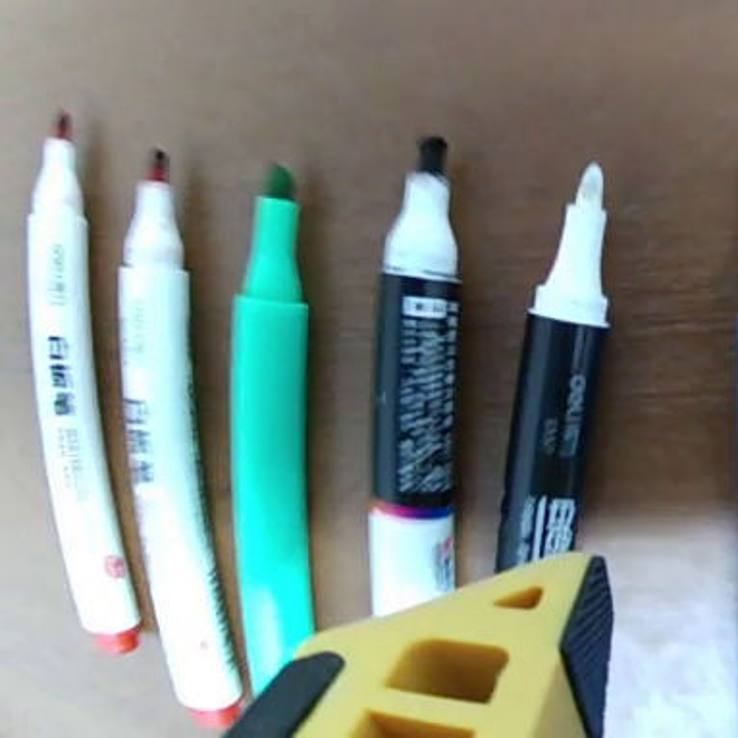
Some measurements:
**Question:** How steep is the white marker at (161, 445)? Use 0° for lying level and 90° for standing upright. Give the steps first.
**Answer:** Ends: upper (155, 150); lower (221, 729)
Axis, lower to upper (right, down, forward): (-0.04, -1.00, -0.04)
Up: (-0.42, 0.10, -0.90)
Result: 2°

